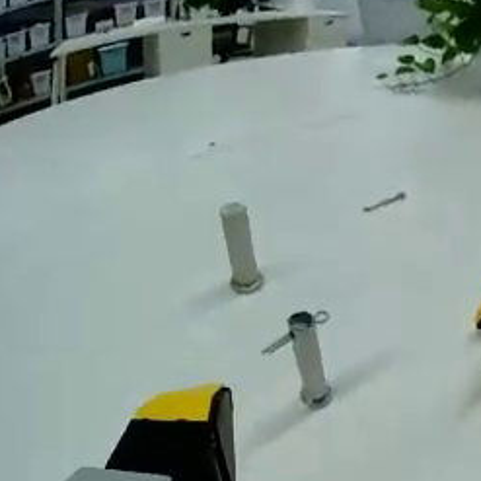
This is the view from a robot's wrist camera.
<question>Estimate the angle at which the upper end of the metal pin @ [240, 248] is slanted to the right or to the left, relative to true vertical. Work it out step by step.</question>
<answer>Ends: upper [232, 202]; lower [249, 293]
Axis, lower to upper (right, down, forward): [-0.16, -0.84, -0.53]
Up: [-0.14, -0.82, -0.55]
Result: 1 deg left.</answer>
